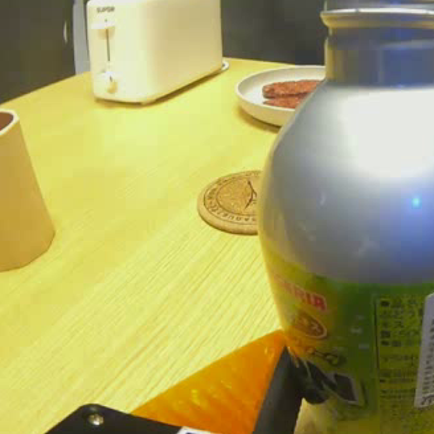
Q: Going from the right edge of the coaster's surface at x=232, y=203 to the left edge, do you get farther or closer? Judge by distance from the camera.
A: Farther.
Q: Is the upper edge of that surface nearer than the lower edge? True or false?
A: False.
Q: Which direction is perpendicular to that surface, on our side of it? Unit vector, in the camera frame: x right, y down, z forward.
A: (-0.17, -0.78, -0.60)
